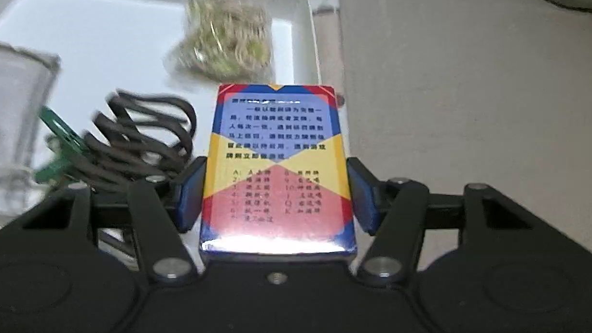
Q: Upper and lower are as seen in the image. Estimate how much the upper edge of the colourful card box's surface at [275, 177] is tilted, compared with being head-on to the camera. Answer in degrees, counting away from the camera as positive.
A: 29
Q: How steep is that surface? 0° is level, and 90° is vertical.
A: 11 deg
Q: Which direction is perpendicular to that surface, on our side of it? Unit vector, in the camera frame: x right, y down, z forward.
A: (0.02, -0.51, -0.86)
